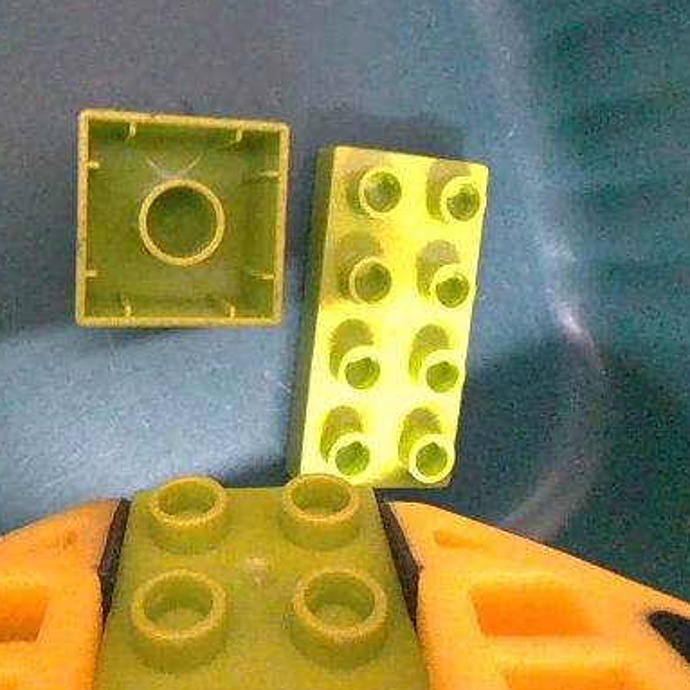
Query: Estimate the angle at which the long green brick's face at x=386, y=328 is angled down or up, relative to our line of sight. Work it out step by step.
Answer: Normal (right, down, forward): x=0.36, y=0.17, z=-0.92
Result: Down by 9°
